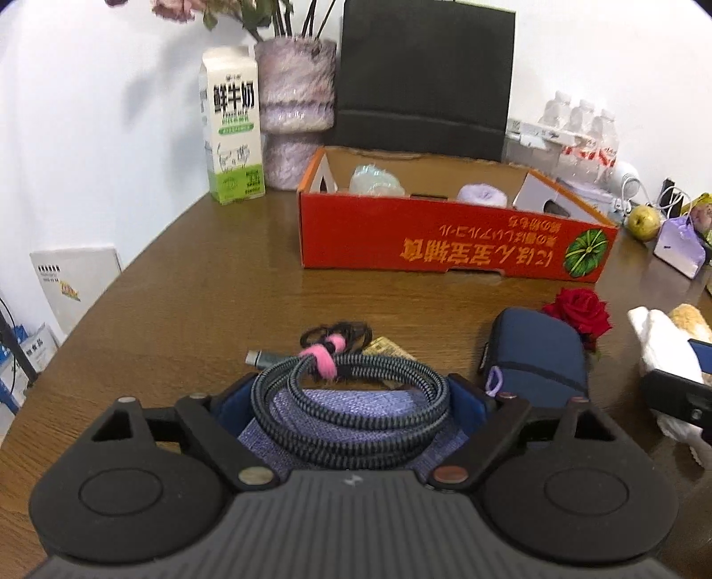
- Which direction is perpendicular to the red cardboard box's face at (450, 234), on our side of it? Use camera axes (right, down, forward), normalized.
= x=0.02, y=0.60, z=-0.80
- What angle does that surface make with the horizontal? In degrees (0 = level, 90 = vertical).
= 87°.
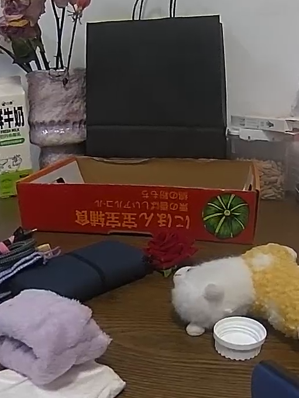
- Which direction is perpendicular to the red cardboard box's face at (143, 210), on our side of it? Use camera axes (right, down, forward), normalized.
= x=-0.20, y=0.29, z=-0.94
